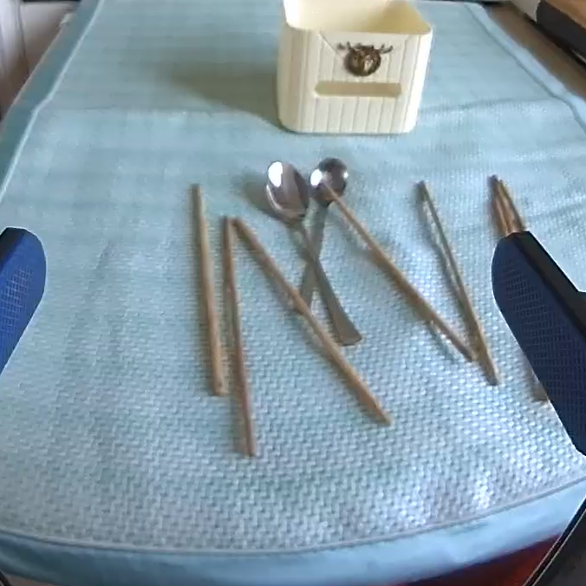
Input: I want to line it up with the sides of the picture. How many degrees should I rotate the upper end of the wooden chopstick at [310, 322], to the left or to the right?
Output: turn it right by 37 deg
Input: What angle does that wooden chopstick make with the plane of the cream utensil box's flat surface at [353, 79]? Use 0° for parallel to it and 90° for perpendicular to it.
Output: 64 deg
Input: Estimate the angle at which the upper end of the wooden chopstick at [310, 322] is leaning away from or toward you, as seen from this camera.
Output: away by 33 deg
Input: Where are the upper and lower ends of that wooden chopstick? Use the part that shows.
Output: [235, 217] and [388, 423]
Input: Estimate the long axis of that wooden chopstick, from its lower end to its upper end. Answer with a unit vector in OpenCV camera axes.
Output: (-0.48, -0.67, 0.57)
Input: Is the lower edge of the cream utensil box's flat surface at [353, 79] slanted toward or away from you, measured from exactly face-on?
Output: away
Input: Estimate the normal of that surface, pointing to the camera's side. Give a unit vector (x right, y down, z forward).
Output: (0.05, 0.78, -0.63)
